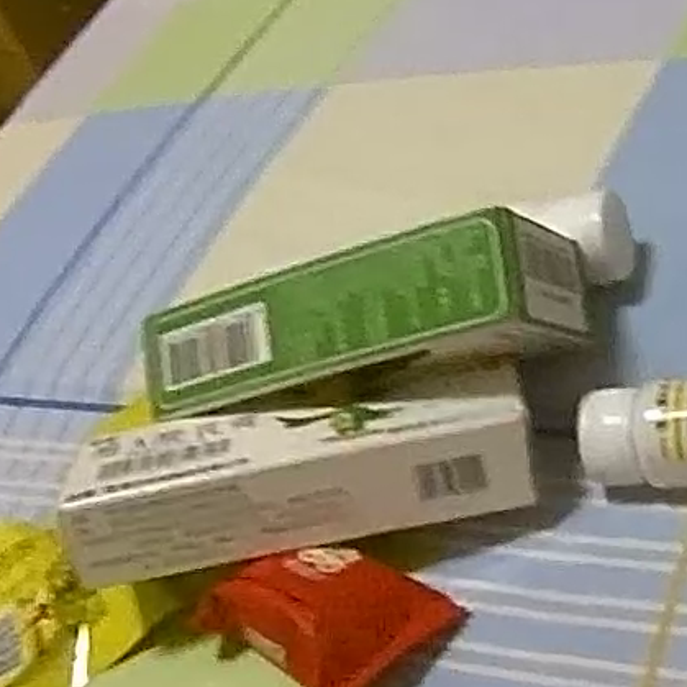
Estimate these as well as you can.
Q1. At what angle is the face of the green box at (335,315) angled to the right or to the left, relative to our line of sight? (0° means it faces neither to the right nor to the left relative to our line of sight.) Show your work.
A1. Normal (right, down, forward): (-0.53, -0.07, -0.85)
Result: To the left by 32 degrees

